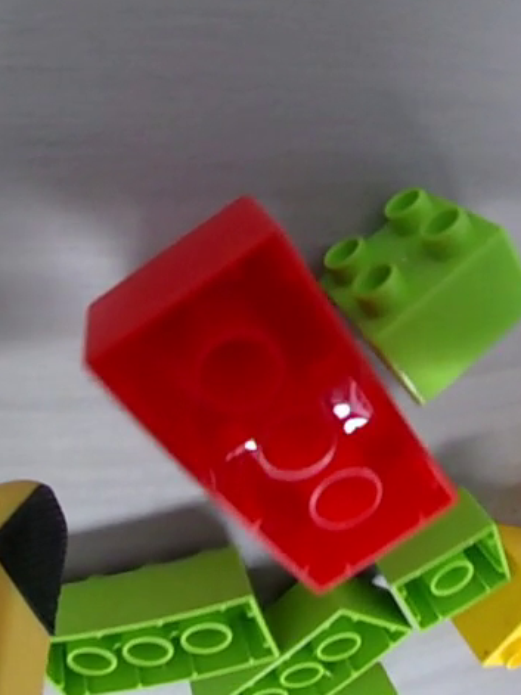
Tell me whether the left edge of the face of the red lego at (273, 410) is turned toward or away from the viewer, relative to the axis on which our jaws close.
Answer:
Toward
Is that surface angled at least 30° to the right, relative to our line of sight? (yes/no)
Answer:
No
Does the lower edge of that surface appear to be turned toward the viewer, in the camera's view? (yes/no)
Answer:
No
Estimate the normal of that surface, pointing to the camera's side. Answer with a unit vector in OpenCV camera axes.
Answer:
(0.24, 0.39, -0.89)
